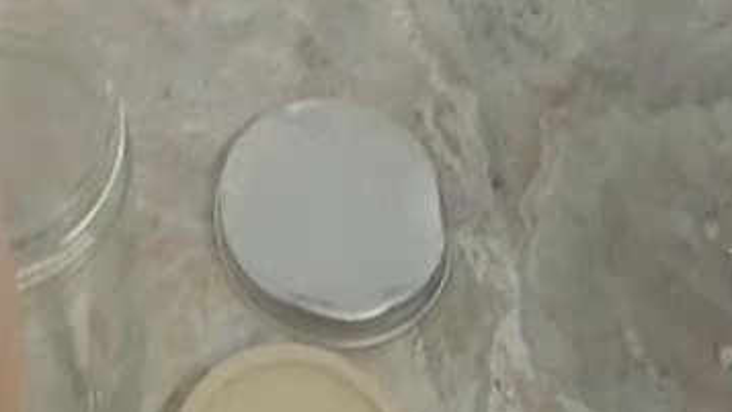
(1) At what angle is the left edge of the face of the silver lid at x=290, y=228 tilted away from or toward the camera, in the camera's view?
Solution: 4° away from the camera
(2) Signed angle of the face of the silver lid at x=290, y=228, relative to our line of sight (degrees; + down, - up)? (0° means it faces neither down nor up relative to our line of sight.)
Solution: -36
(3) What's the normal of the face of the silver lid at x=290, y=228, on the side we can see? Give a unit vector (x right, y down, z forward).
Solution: [-0.02, -0.59, -0.81]
